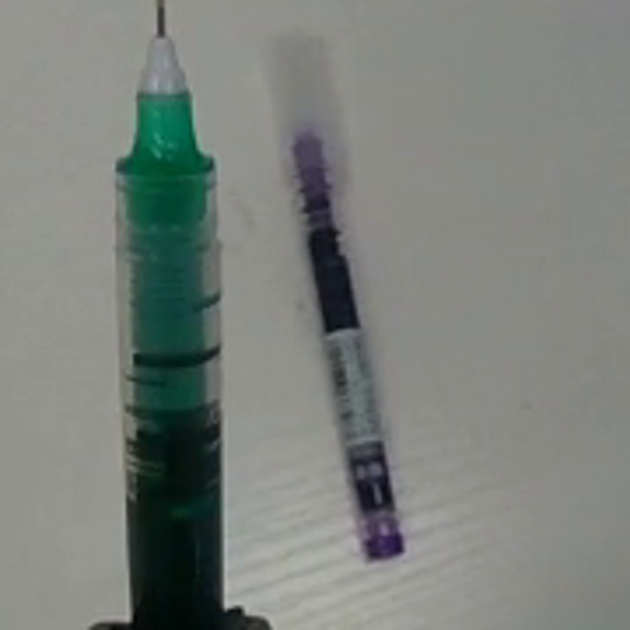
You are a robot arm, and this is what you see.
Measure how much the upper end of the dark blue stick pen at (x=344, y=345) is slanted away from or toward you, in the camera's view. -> away from me by 16°
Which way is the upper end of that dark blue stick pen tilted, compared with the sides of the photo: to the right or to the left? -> to the left
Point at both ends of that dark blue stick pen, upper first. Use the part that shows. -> (x=301, y=127) and (x=386, y=558)
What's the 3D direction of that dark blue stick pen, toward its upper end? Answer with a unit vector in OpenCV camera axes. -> [-0.19, -0.94, 0.29]
